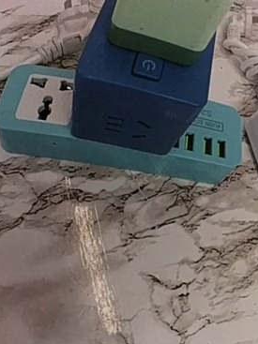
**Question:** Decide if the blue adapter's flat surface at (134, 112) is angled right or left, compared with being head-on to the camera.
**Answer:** left

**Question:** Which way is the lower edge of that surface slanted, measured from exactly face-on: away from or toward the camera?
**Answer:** away from the camera

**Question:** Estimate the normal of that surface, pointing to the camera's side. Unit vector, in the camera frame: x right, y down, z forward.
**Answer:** x=-0.14, y=0.92, z=-0.38

